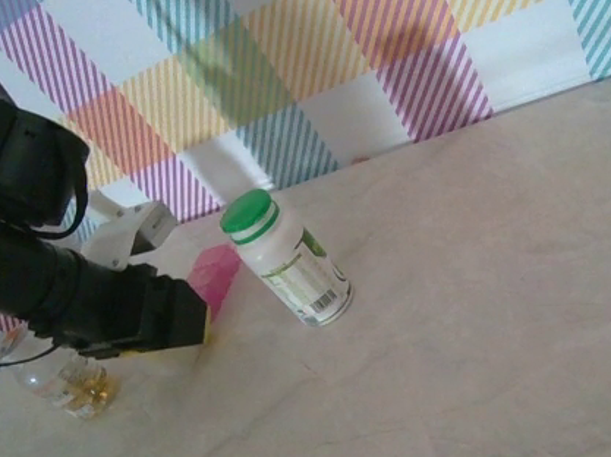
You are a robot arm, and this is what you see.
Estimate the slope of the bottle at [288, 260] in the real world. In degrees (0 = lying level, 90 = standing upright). 86 degrees
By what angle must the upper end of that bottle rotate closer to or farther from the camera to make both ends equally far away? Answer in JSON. {"turn": "farther", "degrees": 25}
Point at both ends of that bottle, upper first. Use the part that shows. [234, 201] and [338, 316]
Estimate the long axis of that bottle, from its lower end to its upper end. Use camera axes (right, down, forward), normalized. (-0.59, -0.70, -0.40)
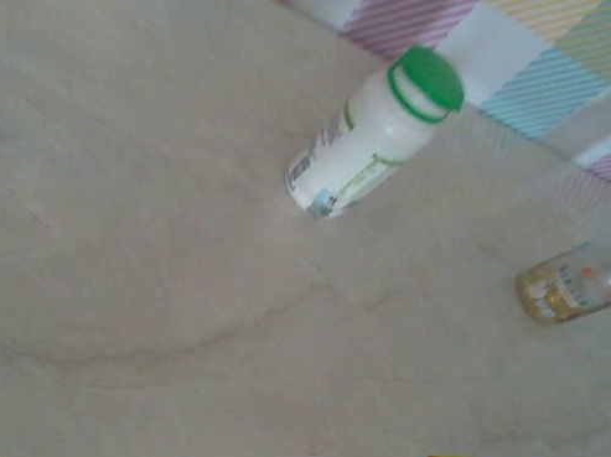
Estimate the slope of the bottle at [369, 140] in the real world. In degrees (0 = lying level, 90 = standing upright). 85 degrees
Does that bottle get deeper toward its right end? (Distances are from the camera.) no
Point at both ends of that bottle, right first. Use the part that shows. [449, 63] and [300, 206]
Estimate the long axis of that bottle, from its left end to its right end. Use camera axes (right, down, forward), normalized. (0.60, -0.53, -0.60)
